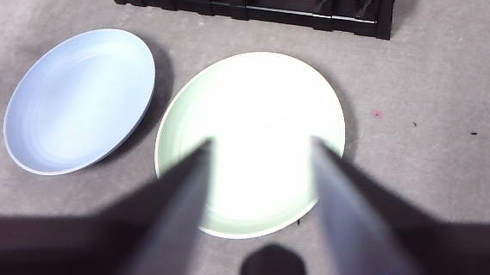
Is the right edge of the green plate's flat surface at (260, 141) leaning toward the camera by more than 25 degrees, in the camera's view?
Nope.

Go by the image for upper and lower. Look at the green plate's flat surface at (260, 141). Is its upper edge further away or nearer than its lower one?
Further away.

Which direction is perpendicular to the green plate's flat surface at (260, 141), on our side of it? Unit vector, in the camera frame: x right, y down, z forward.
x=-0.28, y=-0.36, z=-0.89

